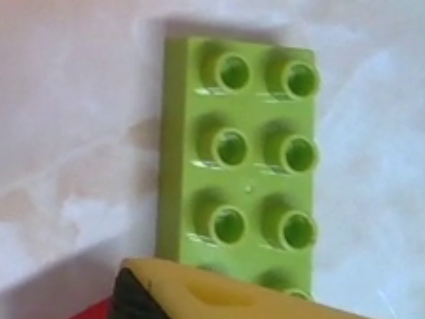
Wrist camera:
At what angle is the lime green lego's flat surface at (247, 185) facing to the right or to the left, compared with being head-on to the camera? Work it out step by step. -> Normal (right, down, forward): (0.54, 0.08, -0.84)
Result: 35 degrees right
